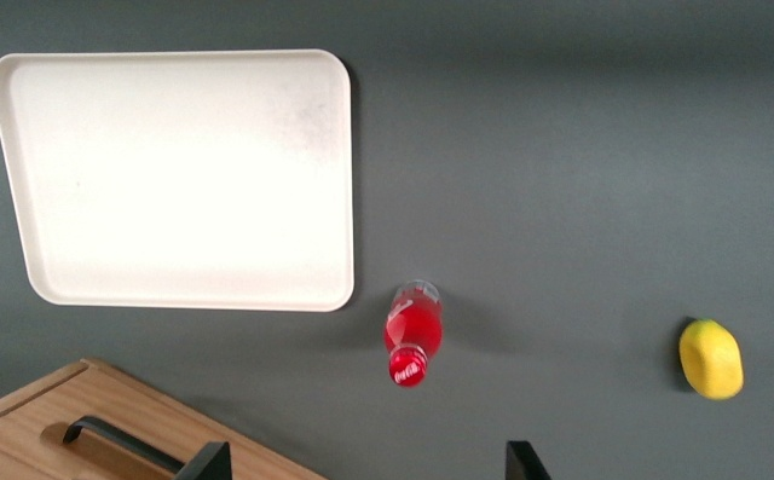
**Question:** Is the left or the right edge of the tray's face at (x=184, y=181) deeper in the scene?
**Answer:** left

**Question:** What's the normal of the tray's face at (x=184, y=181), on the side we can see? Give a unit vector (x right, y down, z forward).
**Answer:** (-0.09, 0.13, -0.99)

